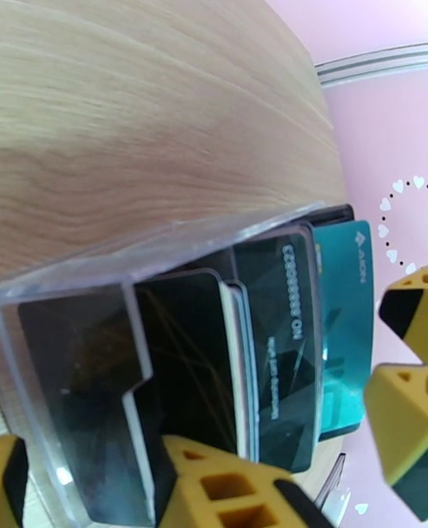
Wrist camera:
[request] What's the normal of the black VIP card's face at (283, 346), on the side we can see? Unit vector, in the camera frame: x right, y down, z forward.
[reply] x=0.11, y=0.15, z=-0.98
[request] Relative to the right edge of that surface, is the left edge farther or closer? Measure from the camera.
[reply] Closer
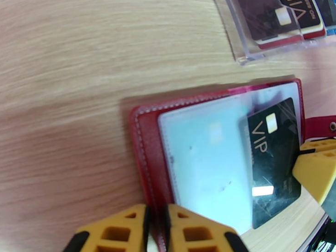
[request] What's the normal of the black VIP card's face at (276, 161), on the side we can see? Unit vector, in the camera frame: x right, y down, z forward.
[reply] x=0.21, y=0.08, z=-0.97
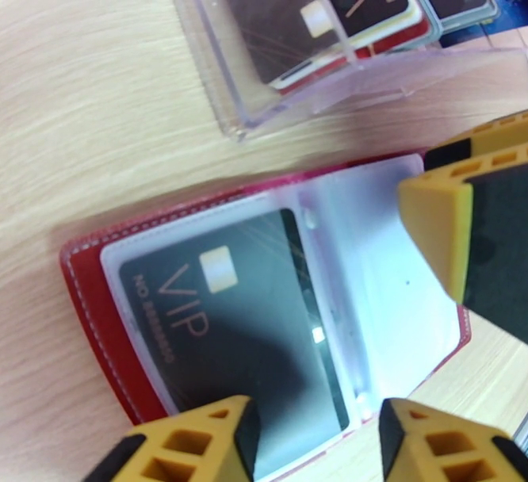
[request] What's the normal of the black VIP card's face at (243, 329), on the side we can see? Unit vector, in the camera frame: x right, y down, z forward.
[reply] x=0.40, y=-0.01, z=-0.92
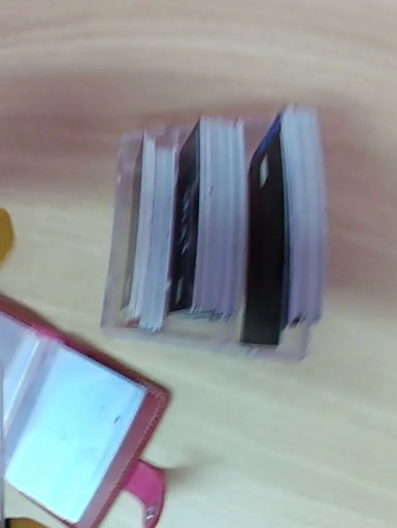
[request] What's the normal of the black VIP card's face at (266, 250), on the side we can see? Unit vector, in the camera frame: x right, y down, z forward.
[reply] x=-0.91, y=-0.17, z=-0.37
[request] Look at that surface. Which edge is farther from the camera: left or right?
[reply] The left edge
